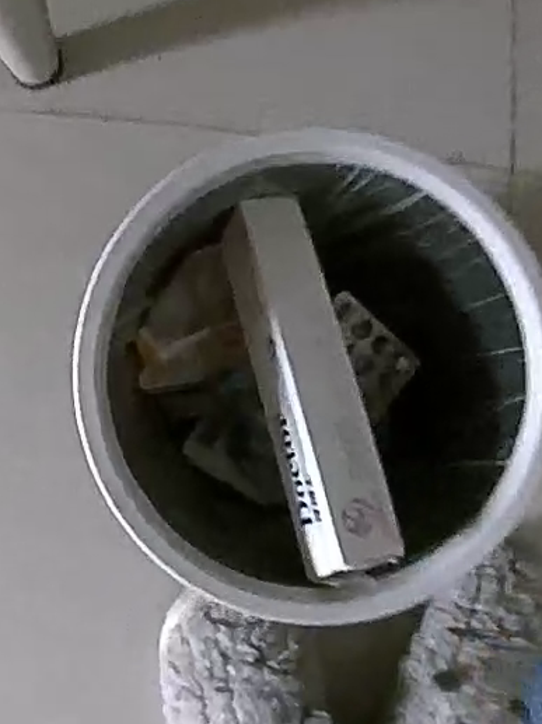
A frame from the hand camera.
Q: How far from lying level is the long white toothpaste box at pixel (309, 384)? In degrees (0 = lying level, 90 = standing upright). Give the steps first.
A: Ends: lower (360, 571); upper (254, 198)
Axis, upper to lower (right, down, forward): [0.25, 0.92, -0.31]
Up: [0.13, 0.01, -0.99]
Result: 21°.
